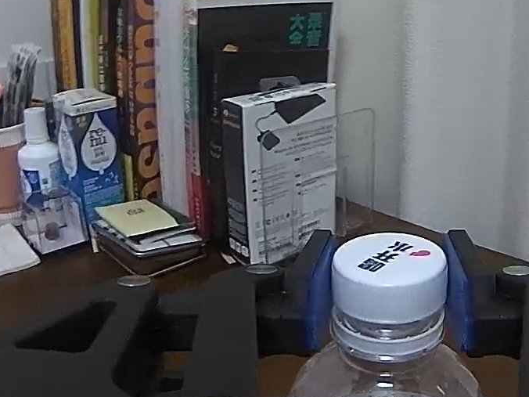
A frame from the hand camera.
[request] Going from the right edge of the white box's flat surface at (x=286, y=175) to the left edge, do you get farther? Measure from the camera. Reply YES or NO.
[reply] NO
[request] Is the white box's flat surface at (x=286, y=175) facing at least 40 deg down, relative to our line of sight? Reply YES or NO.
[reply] NO
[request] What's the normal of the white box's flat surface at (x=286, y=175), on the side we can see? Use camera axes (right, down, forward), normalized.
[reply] x=0.58, y=0.26, z=-0.77
